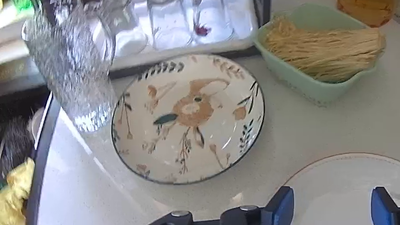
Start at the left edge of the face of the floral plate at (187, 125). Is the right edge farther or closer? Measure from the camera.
Closer
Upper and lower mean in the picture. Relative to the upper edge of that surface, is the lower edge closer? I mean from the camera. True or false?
True
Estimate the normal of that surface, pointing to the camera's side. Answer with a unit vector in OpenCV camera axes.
(-0.17, -0.62, -0.77)
